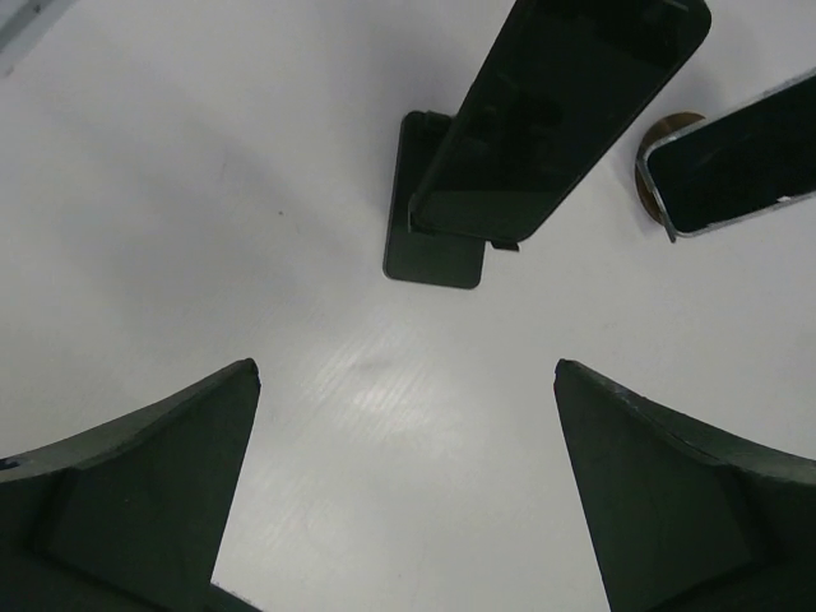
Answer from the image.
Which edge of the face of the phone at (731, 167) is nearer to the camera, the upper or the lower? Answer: The upper edge
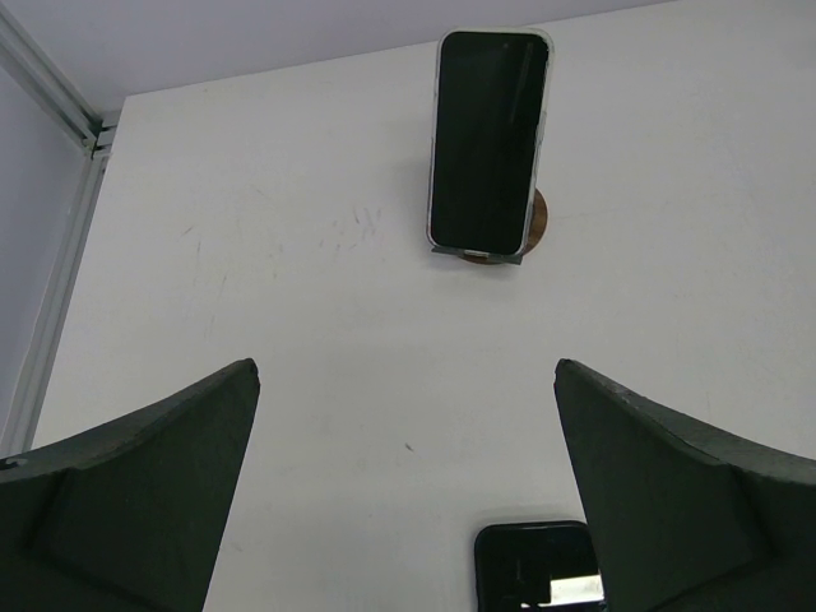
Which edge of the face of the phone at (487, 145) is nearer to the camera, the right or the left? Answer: The right edge
